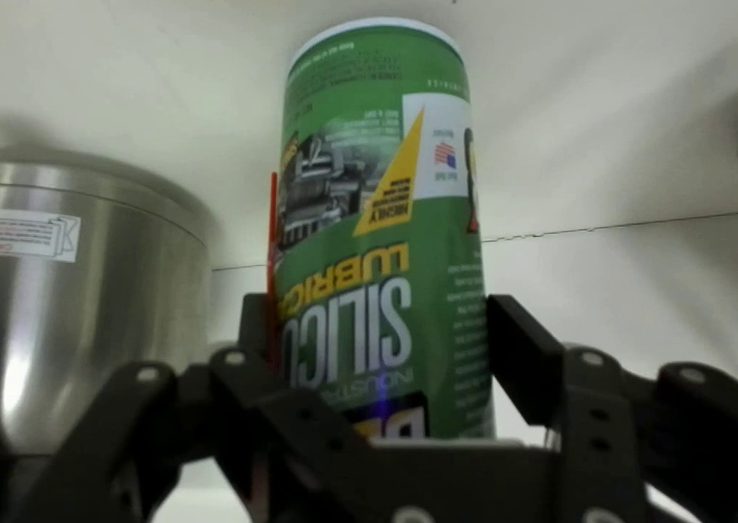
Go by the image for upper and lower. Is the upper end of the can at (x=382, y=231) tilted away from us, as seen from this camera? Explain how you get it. Ends: upper (x=376, y=17); lower (x=387, y=437)
Axis, lower to upper (right, down, forward): [-0.02, -0.94, 0.33]
Result: Yes
